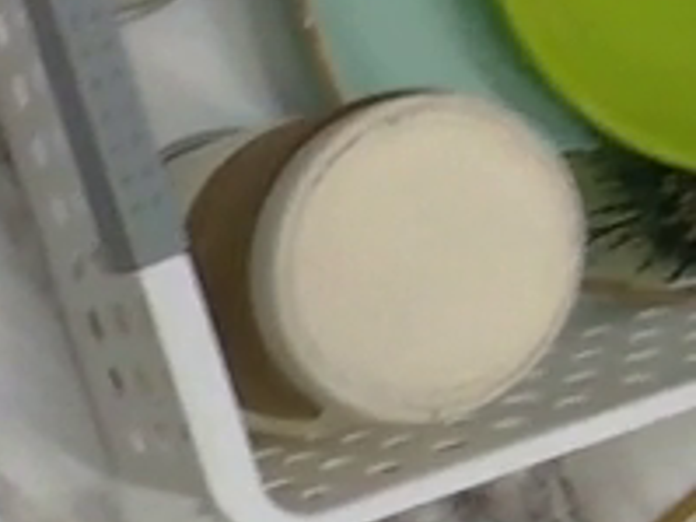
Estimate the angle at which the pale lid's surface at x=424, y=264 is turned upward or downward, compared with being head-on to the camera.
up by 3 degrees

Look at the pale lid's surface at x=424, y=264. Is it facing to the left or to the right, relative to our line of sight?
right

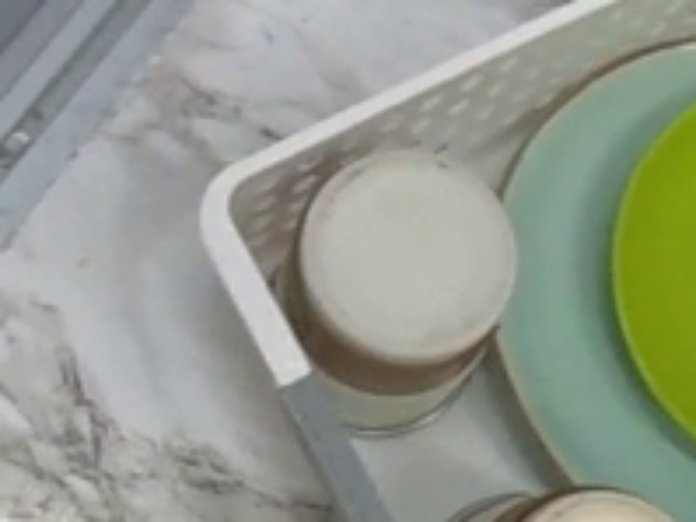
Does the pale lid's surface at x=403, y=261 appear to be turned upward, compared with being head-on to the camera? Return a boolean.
true

